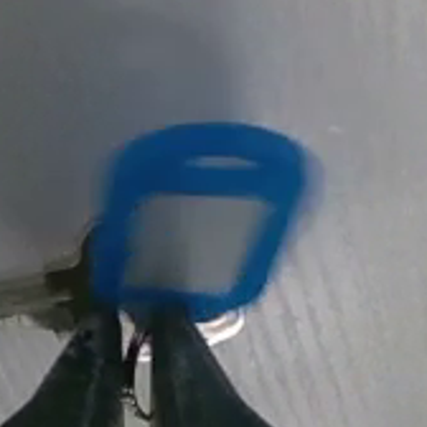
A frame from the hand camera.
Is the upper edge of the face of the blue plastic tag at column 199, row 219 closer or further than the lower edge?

closer

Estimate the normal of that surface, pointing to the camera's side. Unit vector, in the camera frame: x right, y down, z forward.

x=0.10, y=0.58, z=-0.81

